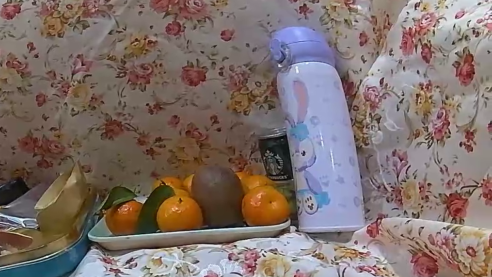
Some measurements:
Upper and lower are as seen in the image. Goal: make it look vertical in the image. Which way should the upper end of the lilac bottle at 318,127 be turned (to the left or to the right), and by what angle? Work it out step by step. Ends: upper 290,27; lower 333,231
Result: turn it 12° right
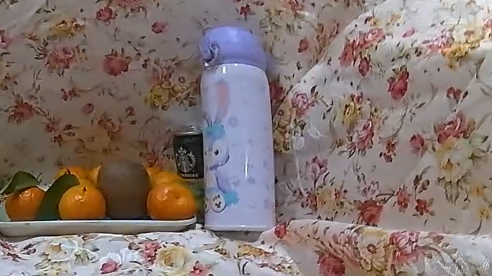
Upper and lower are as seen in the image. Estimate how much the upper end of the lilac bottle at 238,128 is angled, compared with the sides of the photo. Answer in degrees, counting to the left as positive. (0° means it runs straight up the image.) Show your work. Ends: upper 234,26; lower 237,231
Result: 1
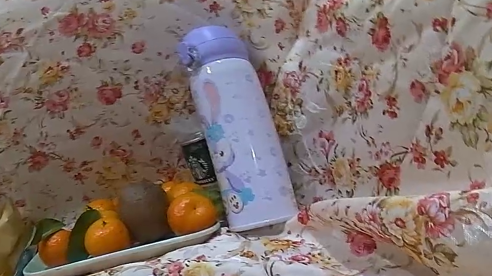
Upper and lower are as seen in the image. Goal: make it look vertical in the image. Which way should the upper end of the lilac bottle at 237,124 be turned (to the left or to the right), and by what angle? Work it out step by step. Ends: upper 203,26; lower 265,226
Result: turn it 17° right
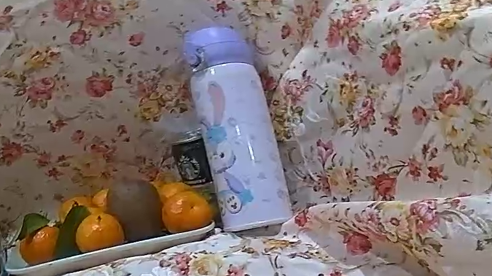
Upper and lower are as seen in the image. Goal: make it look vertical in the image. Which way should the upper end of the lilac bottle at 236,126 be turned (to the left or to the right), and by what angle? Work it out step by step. Ends: upper 213,26; lower 256,228
Result: turn it 12° right
